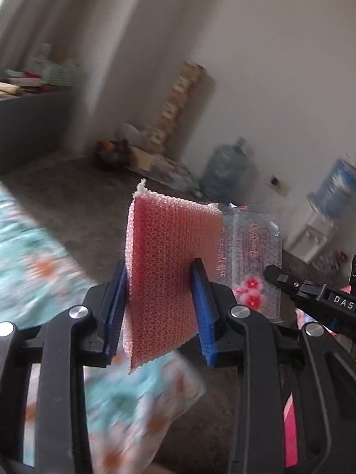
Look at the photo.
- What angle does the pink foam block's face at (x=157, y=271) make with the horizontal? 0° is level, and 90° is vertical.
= 47 degrees
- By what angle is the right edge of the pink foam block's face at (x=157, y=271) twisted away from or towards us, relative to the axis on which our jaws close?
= away by 39 degrees
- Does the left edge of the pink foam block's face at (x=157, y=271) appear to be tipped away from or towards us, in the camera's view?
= towards
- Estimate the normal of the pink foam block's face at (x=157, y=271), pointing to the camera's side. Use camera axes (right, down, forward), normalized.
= [0.69, 0.02, -0.73]
